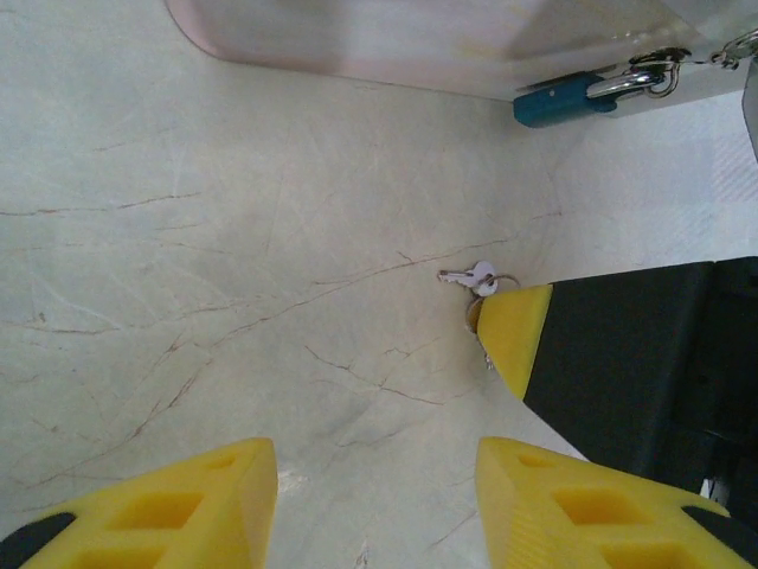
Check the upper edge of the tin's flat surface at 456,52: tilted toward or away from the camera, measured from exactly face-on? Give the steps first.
Normal (right, down, forward): x=0.06, y=0.99, z=0.16
Result: toward the camera
